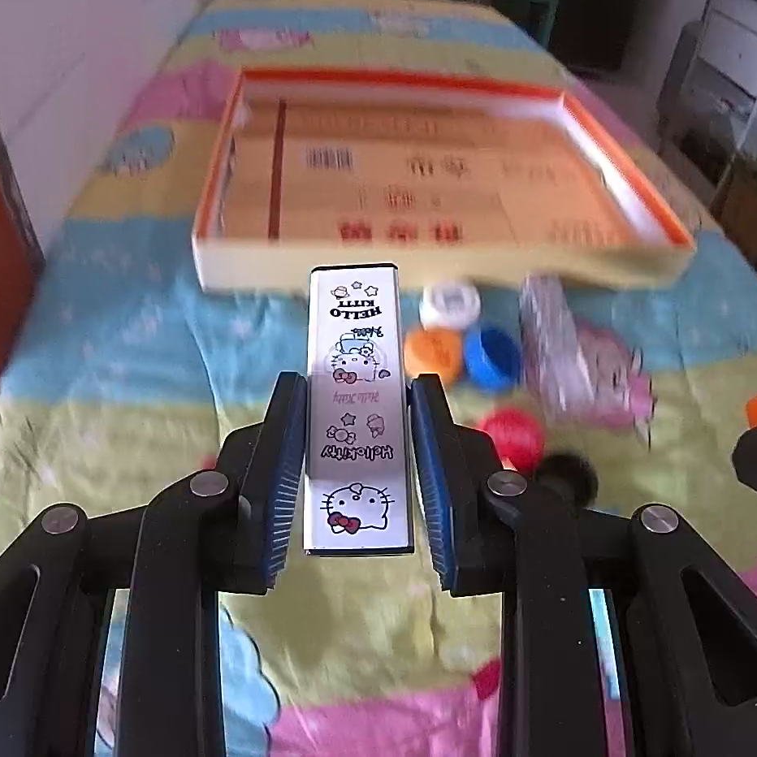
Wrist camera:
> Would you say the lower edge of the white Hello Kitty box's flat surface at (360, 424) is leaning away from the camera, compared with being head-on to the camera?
nope
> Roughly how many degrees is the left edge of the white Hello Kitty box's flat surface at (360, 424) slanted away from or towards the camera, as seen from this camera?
towards the camera by 1°
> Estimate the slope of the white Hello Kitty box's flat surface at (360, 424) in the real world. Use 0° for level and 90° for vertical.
13°
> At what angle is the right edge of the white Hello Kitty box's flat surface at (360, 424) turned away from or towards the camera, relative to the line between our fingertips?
away from the camera by 1°
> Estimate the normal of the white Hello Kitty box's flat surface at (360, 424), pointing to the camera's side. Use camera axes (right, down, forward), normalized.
(0.05, -0.36, -0.93)
